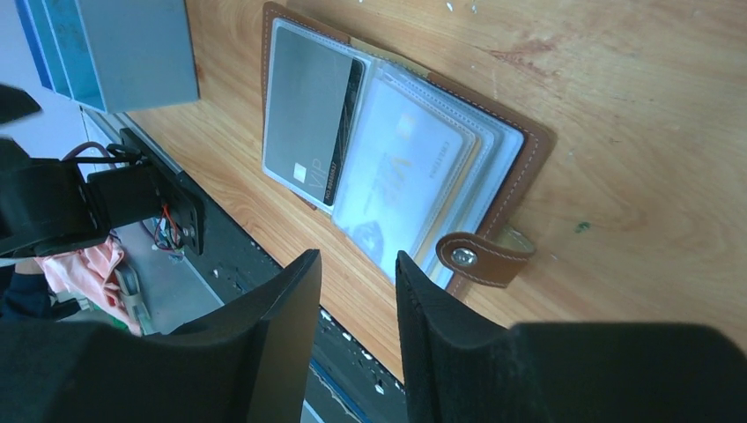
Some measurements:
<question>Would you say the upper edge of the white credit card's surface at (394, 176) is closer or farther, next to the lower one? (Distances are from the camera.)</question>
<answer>Closer.</answer>
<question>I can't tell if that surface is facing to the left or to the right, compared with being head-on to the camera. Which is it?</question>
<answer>Left.</answer>
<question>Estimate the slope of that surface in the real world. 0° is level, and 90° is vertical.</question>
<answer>1 degree.</answer>
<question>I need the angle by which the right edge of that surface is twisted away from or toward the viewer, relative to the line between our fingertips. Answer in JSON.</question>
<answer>{"direction": "toward", "degrees": 43}</answer>
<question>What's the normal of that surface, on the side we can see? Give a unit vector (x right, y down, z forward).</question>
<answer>x=-0.68, y=0.28, z=-0.67</answer>
